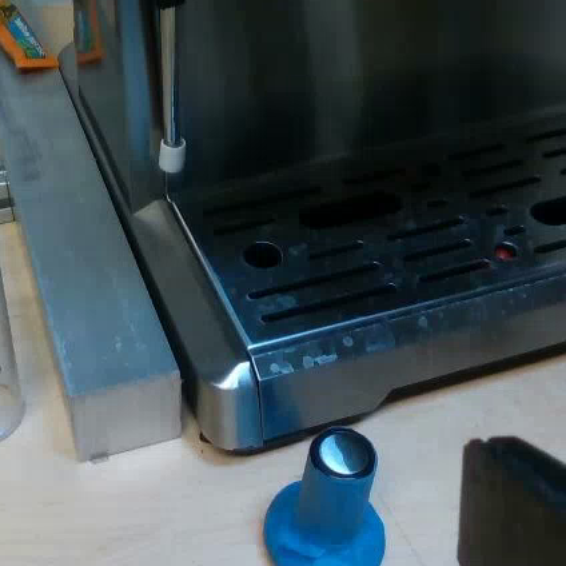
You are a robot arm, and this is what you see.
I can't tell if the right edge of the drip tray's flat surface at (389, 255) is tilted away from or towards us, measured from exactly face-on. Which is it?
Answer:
Away
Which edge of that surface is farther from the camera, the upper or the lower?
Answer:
Upper
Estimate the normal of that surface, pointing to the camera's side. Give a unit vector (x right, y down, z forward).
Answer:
[0.10, -0.71, -0.70]
